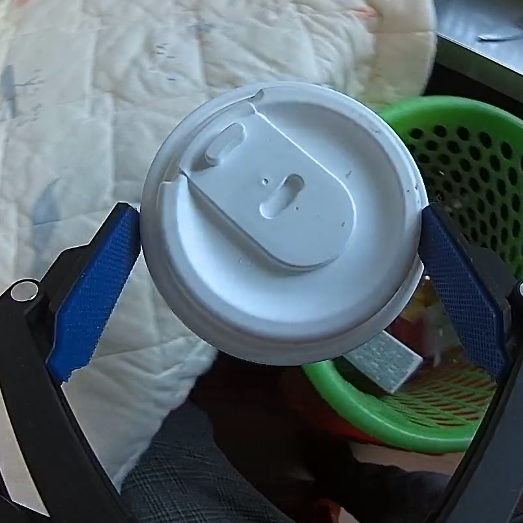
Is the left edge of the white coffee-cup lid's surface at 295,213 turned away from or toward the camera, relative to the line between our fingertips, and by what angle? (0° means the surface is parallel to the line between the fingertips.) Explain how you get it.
Normal (right, down, forward): (0.02, -0.07, -1.00)
Line between the fingertips: (1.00, 0.01, -0.03)
Result: 2 degrees toward
